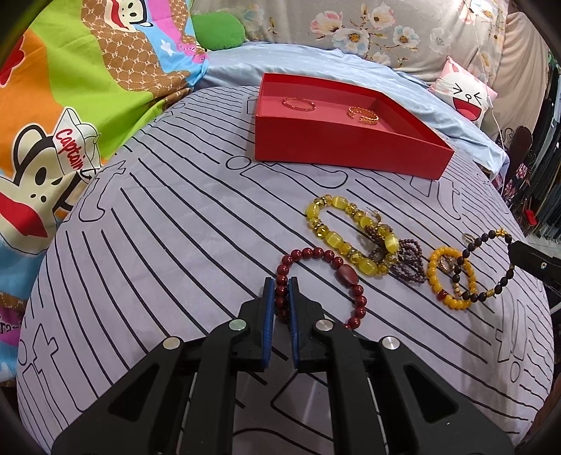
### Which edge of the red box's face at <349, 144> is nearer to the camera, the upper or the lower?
The upper edge.

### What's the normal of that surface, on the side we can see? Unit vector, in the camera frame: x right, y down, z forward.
x=0.04, y=0.80, z=-0.60

